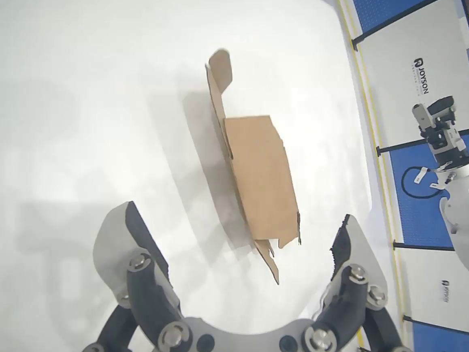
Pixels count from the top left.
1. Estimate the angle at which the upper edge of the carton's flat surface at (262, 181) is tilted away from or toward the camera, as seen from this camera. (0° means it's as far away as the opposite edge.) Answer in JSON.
{"direction": "away", "degrees": 5}
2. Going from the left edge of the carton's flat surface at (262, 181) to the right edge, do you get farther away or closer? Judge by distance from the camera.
farther away
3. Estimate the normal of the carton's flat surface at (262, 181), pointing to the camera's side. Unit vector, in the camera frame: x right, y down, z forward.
x=0.58, y=-0.09, z=-0.81
